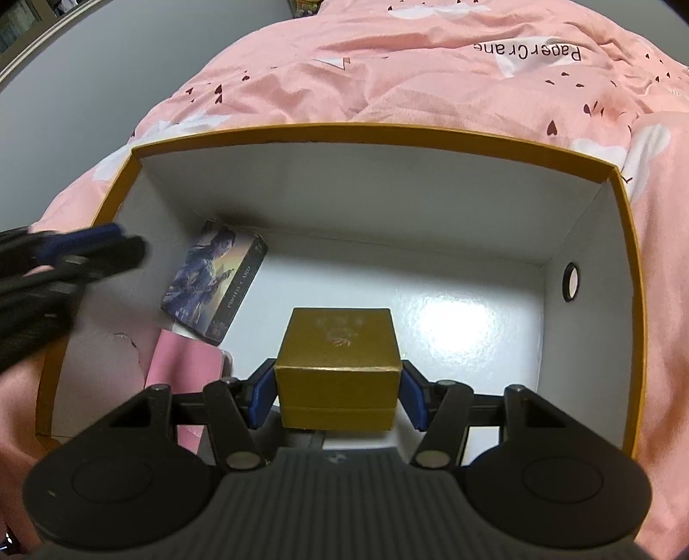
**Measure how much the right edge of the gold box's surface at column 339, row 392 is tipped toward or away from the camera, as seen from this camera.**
Toward by 2 degrees

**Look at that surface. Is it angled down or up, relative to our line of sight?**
Down

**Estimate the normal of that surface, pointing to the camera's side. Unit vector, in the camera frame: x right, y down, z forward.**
[-0.01, 0.36, -0.93]

